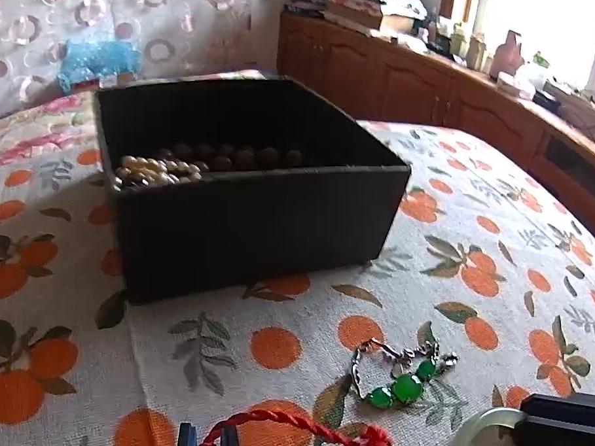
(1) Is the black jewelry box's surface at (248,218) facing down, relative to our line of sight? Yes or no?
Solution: Yes
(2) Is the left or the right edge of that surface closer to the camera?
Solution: Left
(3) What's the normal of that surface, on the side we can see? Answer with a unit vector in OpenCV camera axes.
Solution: (0.43, 0.59, -0.68)
